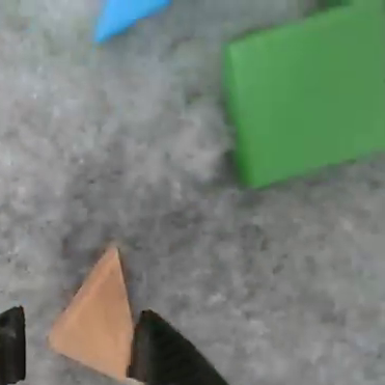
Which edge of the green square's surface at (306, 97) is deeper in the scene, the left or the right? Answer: right
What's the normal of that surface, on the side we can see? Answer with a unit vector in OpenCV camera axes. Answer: [0.26, 0.23, -0.94]
